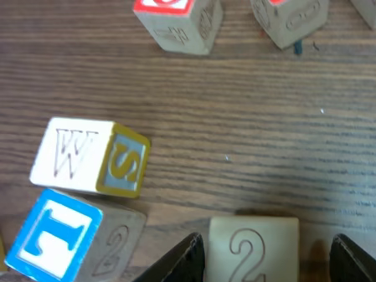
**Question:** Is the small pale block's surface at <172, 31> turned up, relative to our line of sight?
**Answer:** nope

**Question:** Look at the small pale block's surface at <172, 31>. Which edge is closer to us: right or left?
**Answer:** the right edge

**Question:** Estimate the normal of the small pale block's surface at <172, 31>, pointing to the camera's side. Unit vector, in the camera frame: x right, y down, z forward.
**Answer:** (-0.29, 0.93, -0.24)

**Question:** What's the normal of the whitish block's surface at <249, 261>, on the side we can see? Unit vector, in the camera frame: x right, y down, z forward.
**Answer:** (-0.32, -0.34, -0.88)

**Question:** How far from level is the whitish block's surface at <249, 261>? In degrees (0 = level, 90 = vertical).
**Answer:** 4 degrees

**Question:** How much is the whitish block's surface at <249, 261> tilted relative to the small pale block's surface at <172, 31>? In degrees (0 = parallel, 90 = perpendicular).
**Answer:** 89 degrees

